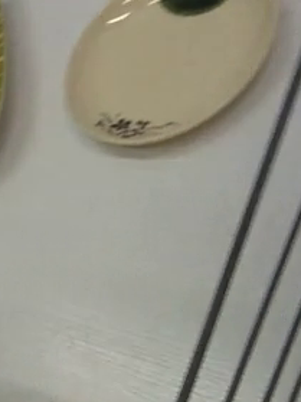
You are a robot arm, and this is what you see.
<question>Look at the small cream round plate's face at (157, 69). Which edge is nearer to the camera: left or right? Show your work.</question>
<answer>Normal (right, down, forward): (-0.33, -0.46, -0.82)
Result: the right edge</answer>
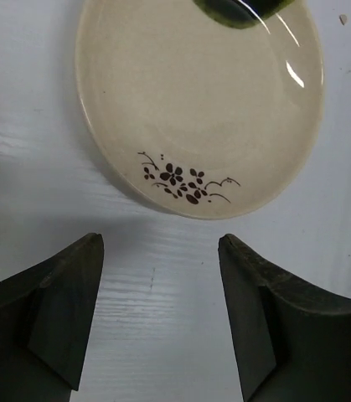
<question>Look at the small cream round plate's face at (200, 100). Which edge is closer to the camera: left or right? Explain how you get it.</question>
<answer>Normal (right, down, forward): (0.39, 0.07, -0.92)
Result: the left edge</answer>
